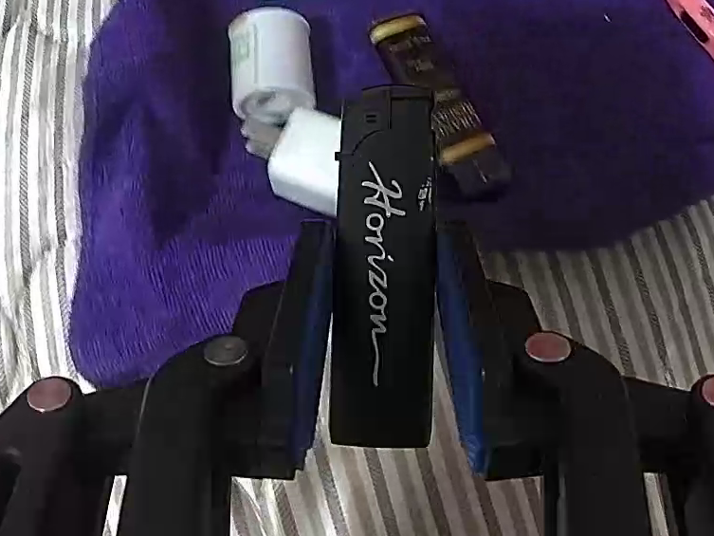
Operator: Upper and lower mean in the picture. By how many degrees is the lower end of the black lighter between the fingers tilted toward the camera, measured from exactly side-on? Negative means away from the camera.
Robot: 5
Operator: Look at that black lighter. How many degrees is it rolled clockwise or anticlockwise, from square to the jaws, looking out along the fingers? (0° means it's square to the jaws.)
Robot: 2° clockwise
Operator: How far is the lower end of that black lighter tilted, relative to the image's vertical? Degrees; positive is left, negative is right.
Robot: 2
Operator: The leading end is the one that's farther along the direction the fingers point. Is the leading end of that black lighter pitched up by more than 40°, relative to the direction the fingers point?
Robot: Yes
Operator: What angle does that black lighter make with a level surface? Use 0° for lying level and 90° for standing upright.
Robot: 6°
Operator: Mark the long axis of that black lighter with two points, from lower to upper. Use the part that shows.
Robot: (379, 447) and (391, 86)
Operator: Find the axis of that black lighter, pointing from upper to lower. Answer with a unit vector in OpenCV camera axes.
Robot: (-0.04, 1.00, -0.08)
